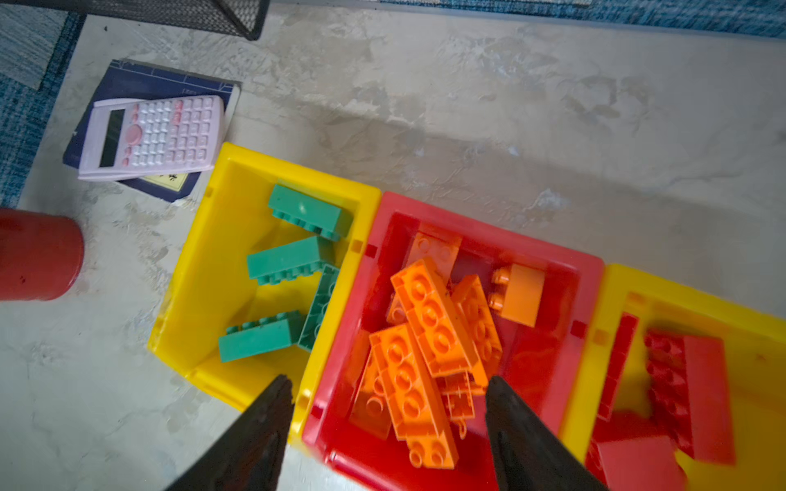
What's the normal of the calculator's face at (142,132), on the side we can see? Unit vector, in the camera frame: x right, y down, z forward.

(-0.14, -0.15, -0.98)

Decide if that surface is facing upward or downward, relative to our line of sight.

Up.

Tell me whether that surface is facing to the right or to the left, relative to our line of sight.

Left.

